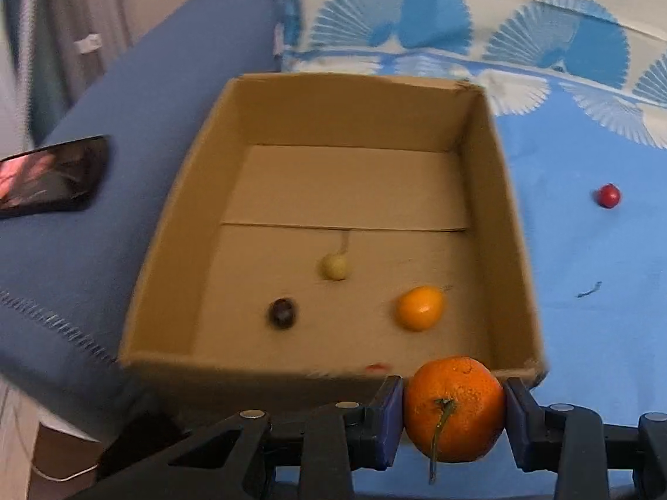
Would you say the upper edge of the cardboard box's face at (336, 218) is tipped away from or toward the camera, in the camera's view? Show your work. Normal (right, down, forward): (-0.05, -0.61, -0.79)
Result: Away
